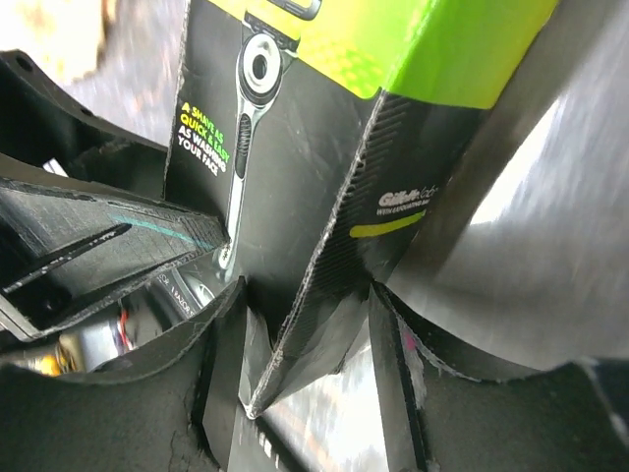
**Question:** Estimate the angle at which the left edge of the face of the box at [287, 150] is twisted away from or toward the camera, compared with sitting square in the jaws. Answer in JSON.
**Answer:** {"direction": "away", "degrees": 47}

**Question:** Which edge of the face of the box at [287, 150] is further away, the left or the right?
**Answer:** Left.

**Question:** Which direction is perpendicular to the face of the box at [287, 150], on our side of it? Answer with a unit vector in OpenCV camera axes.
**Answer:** (-0.73, 0.20, -0.65)

